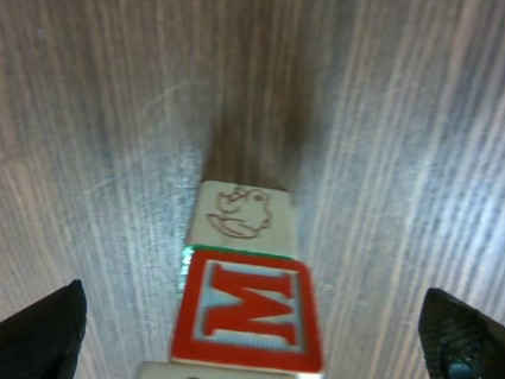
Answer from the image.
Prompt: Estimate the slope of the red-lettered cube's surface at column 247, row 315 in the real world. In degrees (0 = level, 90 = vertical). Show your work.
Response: Normal (right, down, forward): x=0.06, y=-0.82, z=-0.57
Up: x=-0.03, y=0.55, z=-0.83
Result: 89 deg

